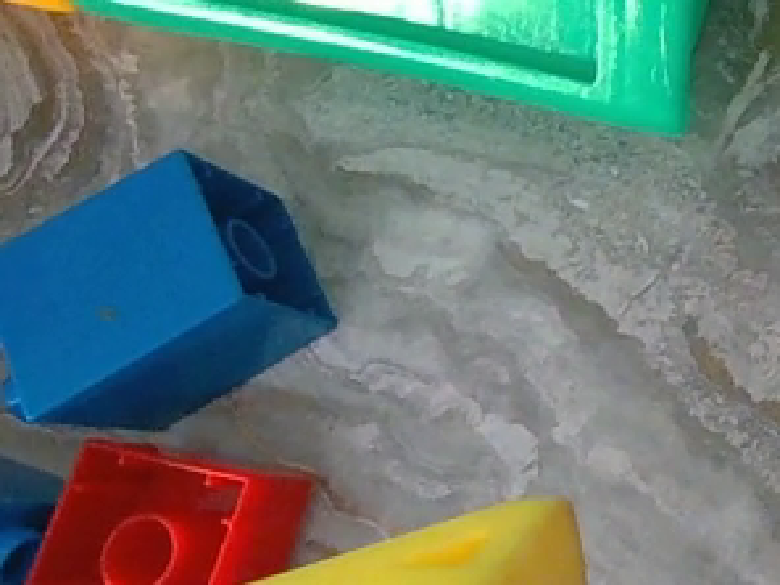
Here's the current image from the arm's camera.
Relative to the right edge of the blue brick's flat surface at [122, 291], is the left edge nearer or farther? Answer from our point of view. Farther
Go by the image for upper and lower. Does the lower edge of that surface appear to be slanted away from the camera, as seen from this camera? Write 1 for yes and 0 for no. 0
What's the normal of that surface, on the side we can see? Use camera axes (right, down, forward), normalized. (-0.42, -0.20, -0.89)
